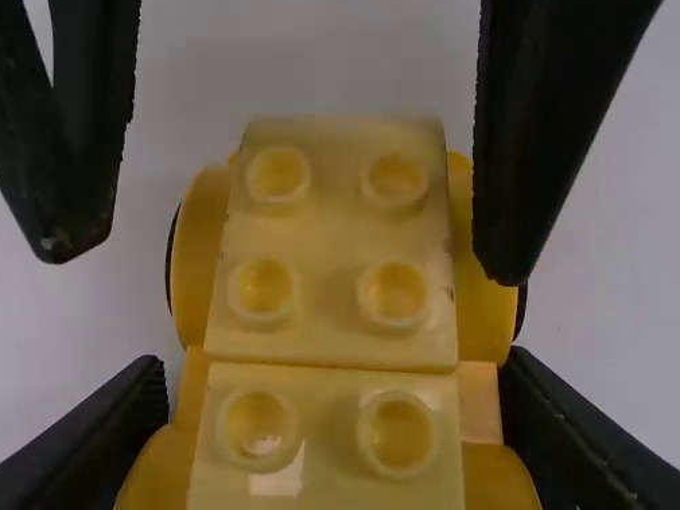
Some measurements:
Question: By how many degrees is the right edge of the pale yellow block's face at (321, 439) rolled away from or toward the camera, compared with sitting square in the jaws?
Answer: 1° toward.

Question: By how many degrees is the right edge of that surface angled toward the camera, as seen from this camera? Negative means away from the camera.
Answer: 2

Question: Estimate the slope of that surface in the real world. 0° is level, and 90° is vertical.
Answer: 5°.

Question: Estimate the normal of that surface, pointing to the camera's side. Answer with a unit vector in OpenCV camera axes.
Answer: [0.00, -0.32, -0.95]

